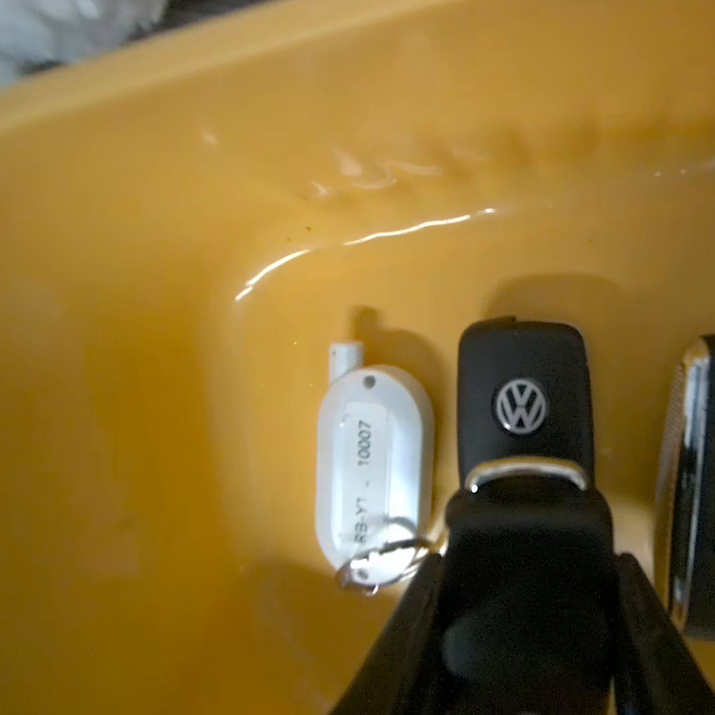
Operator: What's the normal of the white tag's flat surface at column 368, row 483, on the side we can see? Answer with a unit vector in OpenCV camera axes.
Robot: [-0.43, 0.12, -0.89]
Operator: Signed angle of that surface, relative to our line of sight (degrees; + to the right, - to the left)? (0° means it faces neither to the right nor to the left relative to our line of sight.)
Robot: -25
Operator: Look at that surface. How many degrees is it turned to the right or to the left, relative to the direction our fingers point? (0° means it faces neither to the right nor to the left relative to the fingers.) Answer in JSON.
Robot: {"direction": "left", "degrees": 3}
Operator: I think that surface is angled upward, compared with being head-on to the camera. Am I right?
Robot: Nope
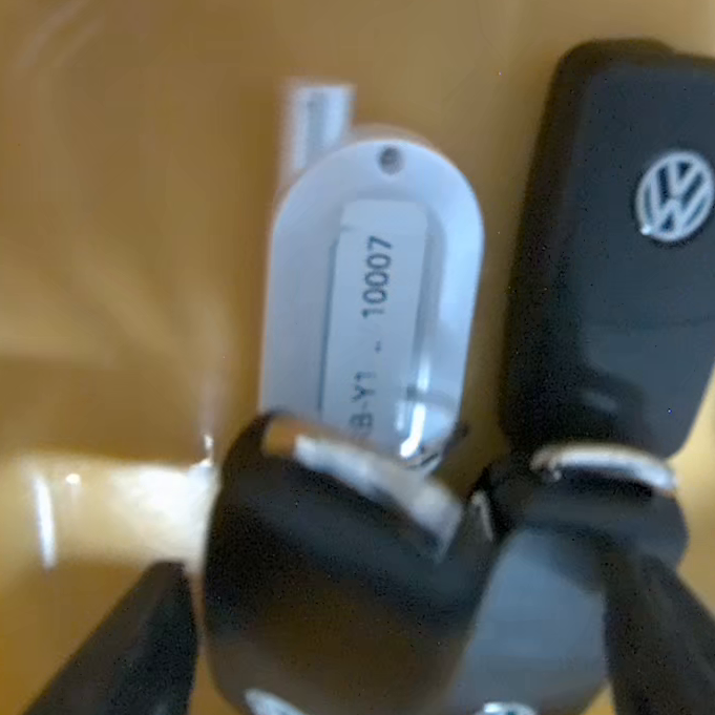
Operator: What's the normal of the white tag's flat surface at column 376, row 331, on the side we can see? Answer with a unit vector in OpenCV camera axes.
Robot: [0.18, 0.46, -0.87]
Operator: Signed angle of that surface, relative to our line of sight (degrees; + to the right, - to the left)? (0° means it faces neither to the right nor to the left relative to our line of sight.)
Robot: 13
